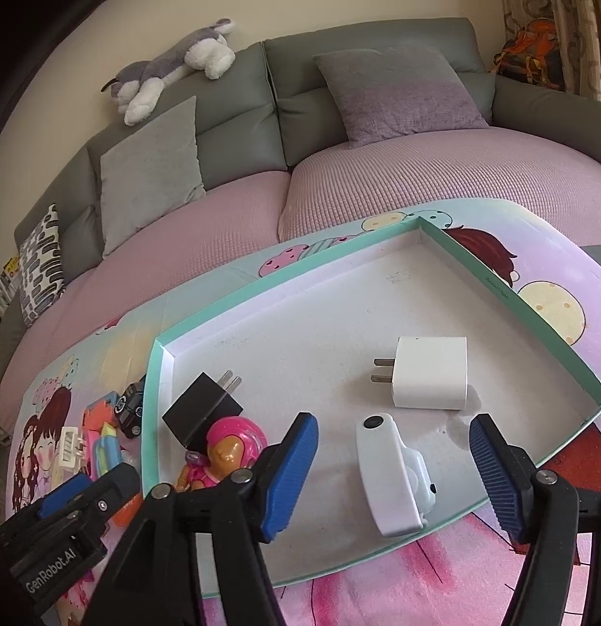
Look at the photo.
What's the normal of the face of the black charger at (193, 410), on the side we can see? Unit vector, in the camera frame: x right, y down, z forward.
[-0.30, -0.73, -0.61]
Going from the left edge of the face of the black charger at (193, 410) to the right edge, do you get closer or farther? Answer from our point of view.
closer
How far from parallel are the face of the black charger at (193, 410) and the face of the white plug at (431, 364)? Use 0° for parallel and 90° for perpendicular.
5 deg
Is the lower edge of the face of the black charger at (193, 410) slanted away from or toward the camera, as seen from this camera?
toward
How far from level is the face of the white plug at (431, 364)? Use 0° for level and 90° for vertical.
2 deg
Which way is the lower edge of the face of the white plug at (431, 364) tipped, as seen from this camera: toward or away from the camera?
toward
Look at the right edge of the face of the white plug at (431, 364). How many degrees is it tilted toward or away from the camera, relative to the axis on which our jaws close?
toward by 8 deg
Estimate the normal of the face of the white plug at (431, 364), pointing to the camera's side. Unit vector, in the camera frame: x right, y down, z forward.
[-0.36, -0.67, -0.66]
